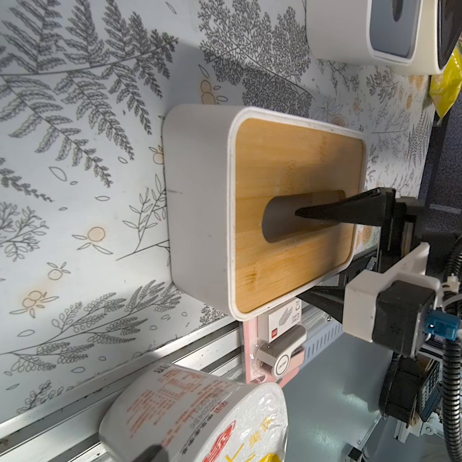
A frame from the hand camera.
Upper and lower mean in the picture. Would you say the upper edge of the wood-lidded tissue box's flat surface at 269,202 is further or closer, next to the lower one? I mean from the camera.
Closer.
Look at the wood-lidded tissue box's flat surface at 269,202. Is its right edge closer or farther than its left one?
Farther.
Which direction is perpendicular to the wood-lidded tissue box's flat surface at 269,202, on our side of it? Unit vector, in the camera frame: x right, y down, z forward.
(0.69, 0.19, -0.70)
